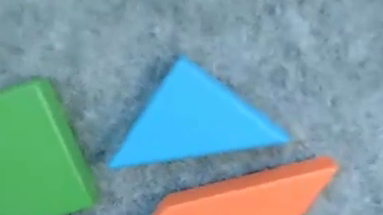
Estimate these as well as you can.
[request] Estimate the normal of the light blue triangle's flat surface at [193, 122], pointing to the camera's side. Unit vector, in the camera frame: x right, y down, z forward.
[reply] [-0.05, 0.23, -0.97]
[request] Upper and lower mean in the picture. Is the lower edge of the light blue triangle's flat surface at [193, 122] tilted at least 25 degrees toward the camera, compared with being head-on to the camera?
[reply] No
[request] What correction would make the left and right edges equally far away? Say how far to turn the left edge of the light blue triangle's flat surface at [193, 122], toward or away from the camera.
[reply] Turn it 2 degrees toward the camera
